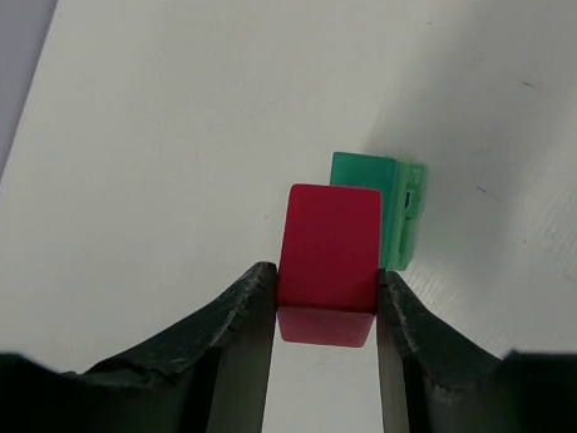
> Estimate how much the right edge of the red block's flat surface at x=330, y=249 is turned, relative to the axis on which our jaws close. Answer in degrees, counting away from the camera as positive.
4
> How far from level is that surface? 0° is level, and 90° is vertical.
37 degrees
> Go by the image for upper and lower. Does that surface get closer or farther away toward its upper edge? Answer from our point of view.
Farther away
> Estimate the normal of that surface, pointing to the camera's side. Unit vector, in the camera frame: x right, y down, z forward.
[-0.04, -0.45, -0.89]
